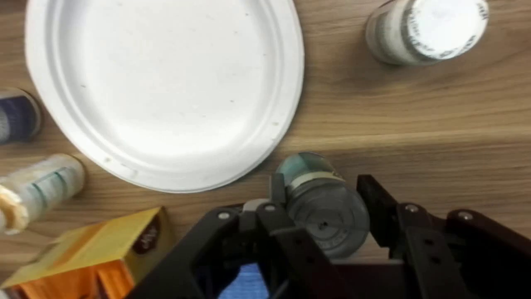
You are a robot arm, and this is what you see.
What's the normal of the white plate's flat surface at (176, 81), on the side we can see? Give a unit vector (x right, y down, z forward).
x=-0.07, y=0.29, z=-0.95

